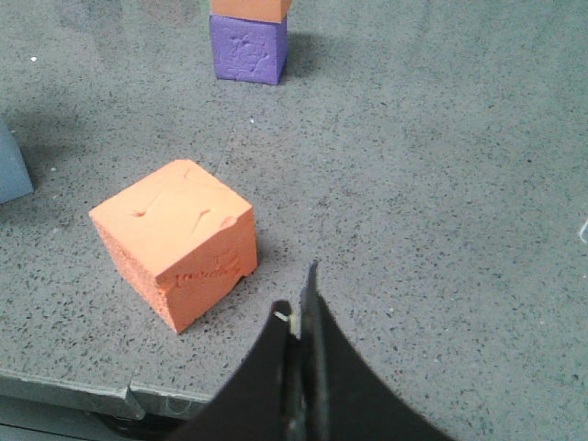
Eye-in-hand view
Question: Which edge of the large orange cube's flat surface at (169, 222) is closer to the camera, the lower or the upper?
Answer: the lower edge

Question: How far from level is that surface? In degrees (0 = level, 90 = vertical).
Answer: 0 deg

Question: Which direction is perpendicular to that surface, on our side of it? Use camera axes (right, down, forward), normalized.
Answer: (0.02, -0.64, -0.77)

